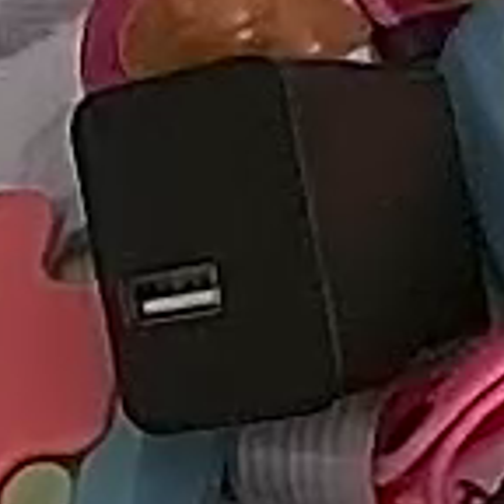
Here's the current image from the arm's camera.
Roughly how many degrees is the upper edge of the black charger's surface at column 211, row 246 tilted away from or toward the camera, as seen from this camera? toward by 6°
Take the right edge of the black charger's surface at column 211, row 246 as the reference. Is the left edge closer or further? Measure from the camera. further
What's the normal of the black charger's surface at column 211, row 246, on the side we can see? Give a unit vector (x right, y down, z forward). [-0.47, 0.10, -0.88]
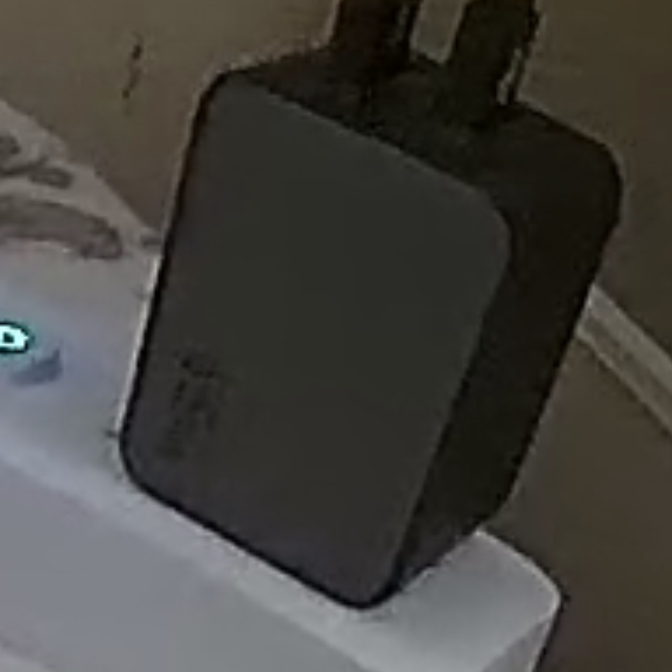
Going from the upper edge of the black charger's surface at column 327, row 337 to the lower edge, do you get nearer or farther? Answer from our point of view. farther
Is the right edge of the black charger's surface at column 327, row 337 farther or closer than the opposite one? closer
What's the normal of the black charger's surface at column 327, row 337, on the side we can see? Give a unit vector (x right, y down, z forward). [-0.42, 0.32, -0.85]
